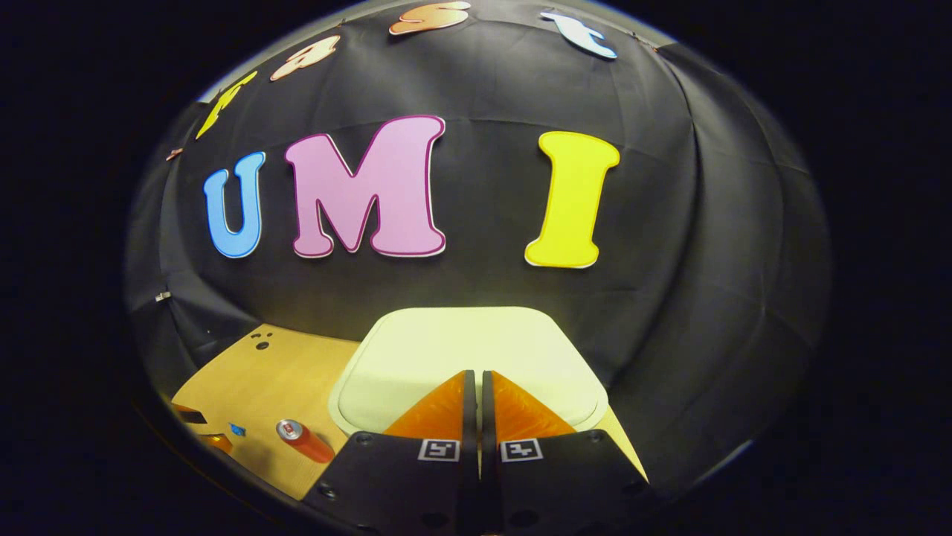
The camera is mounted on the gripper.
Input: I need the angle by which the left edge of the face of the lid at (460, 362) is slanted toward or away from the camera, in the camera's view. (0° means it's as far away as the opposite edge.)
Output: 3° away
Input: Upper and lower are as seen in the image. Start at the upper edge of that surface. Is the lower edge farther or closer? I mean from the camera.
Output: closer
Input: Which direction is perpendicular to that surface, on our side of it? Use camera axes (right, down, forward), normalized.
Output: x=0.00, y=-0.97, z=-0.24
